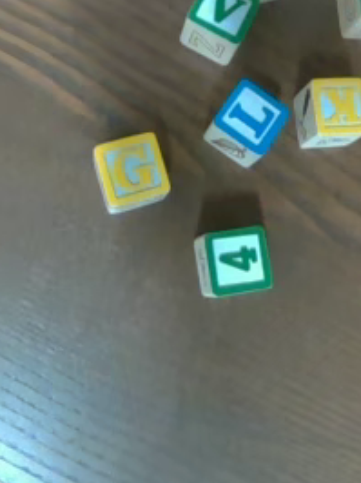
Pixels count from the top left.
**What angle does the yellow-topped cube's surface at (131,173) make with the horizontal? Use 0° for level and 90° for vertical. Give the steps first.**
Normal (right, down, forward): (0.12, -0.07, -0.99)
Up: (0.12, -0.08, -0.99)
Result: 1°.

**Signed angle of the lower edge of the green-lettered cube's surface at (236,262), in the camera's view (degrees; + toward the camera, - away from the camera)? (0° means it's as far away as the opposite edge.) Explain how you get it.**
Normal (right, down, forward): (0.12, -0.09, -0.99)
Result: 3

